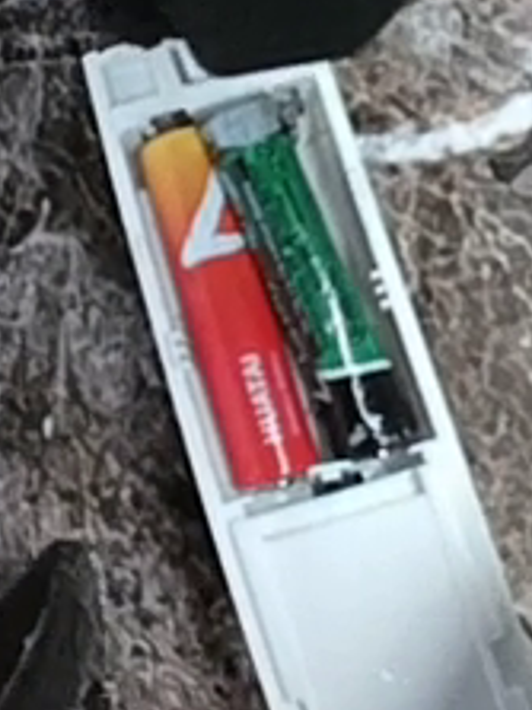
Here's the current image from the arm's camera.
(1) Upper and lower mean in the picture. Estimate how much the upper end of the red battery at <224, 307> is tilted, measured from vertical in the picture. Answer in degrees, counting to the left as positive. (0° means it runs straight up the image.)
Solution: 19
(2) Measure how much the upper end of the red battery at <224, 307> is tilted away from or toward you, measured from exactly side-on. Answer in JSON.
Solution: {"direction": "away", "degrees": 11}
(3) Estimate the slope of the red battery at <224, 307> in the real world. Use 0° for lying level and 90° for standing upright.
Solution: 0 deg.
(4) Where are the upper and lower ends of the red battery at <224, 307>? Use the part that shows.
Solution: <166, 131> and <286, 481>
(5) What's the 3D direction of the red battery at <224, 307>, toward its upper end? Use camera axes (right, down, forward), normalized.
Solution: x=-0.32, y=-0.94, z=0.13
